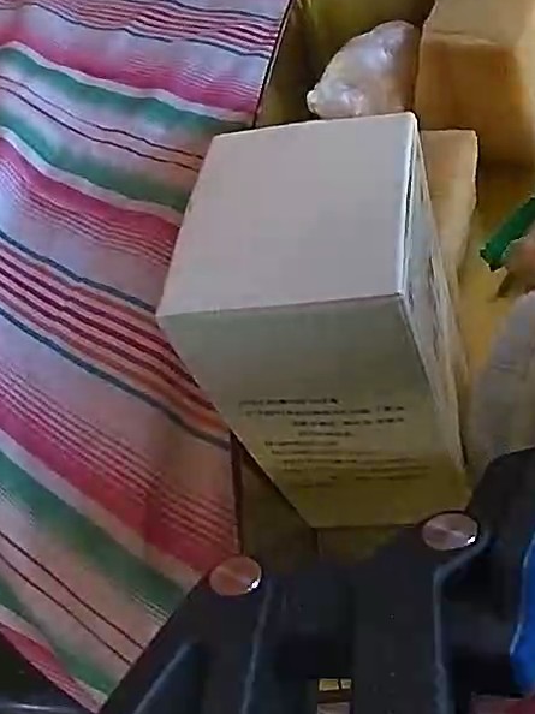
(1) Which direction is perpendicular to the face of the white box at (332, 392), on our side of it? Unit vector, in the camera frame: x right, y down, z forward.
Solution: (-0.17, 0.82, -0.55)
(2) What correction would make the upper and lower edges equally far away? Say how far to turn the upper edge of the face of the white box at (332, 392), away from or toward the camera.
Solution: Turn it 58° away from the camera
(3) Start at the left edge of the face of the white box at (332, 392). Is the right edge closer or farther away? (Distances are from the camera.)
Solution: Closer
